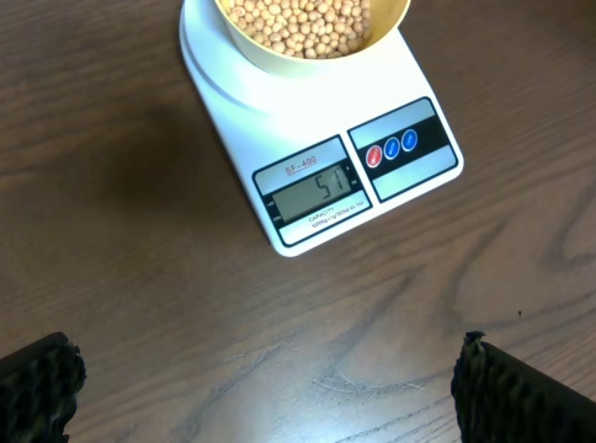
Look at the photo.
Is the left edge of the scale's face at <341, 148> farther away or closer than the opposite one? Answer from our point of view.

Closer.

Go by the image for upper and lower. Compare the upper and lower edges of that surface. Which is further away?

The upper edge.

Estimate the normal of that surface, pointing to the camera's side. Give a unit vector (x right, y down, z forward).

[0.19, -0.07, -0.98]

